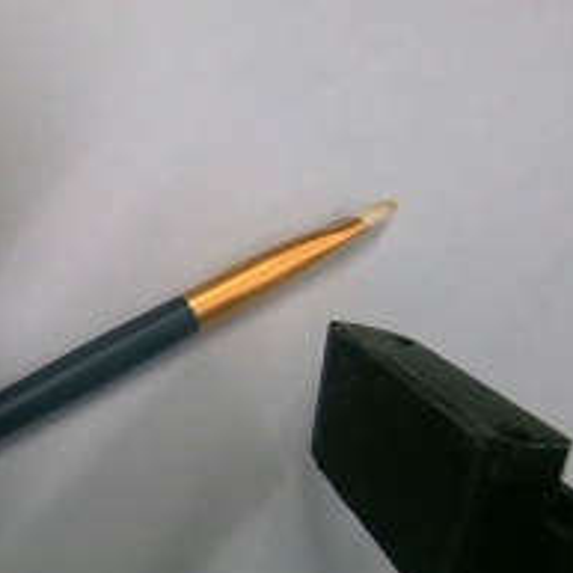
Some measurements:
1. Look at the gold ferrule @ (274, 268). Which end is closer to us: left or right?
the left end
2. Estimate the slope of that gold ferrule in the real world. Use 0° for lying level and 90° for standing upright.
3 degrees
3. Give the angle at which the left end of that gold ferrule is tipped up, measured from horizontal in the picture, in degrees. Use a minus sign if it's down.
-28
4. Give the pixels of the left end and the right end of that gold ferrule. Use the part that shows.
(193, 312) and (364, 219)
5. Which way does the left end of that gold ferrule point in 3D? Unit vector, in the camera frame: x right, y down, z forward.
[-0.77, 0.44, -0.46]
